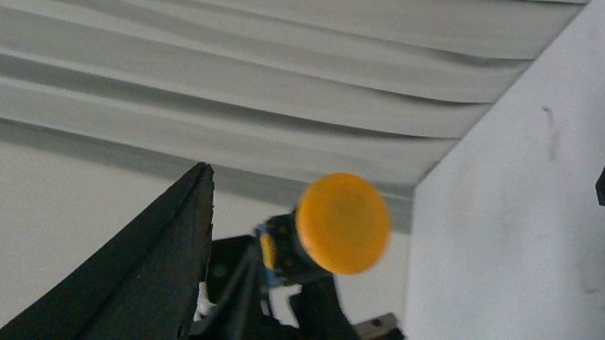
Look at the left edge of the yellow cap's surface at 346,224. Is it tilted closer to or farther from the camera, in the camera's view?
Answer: Closer.
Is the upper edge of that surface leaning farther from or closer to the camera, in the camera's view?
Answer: Farther.
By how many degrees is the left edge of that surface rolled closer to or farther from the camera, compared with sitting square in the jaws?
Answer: Closer by 11 degrees.
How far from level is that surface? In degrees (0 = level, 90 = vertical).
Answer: 89 degrees.
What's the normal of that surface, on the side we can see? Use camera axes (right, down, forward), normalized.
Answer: (0.12, -0.25, -0.96)
